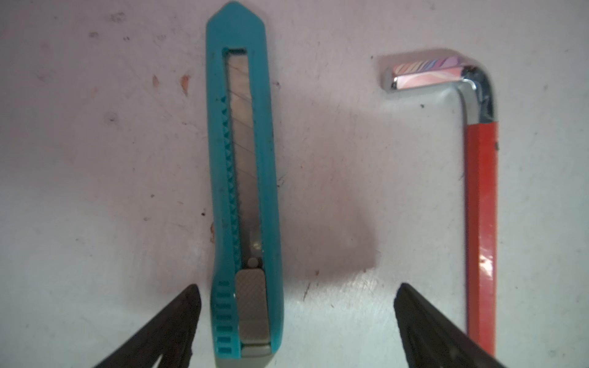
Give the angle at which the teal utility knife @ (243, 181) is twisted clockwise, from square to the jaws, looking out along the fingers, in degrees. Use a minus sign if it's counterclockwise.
-2
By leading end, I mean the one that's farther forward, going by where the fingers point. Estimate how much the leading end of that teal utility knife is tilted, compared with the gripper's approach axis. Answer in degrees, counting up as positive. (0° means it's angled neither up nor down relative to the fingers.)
69
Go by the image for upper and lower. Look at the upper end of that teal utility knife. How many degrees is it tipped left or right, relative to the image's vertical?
4° left
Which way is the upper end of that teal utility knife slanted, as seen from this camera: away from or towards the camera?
towards
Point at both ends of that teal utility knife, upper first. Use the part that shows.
(232, 1) and (254, 358)
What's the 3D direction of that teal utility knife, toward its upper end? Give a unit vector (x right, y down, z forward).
(-0.04, -0.99, -0.12)
